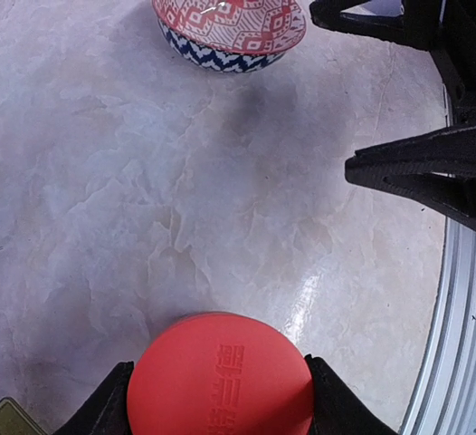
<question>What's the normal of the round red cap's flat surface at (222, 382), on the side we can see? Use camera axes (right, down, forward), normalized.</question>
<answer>[0.15, -0.34, -0.93]</answer>
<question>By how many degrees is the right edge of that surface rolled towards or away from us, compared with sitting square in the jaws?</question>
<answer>6 degrees away</answer>
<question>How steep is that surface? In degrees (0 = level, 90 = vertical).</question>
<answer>5 degrees</answer>
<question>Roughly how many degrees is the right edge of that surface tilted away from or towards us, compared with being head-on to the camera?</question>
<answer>6 degrees away</answer>
